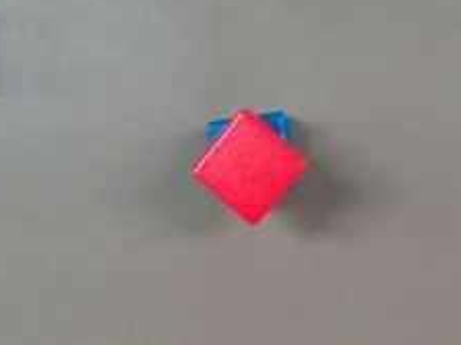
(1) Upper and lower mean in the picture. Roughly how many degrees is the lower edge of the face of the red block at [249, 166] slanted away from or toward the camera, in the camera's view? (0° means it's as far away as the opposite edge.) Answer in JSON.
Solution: {"direction": "away", "degrees": 5}
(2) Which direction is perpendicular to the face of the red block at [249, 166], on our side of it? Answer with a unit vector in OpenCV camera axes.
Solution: [-0.14, 0.09, -0.99]
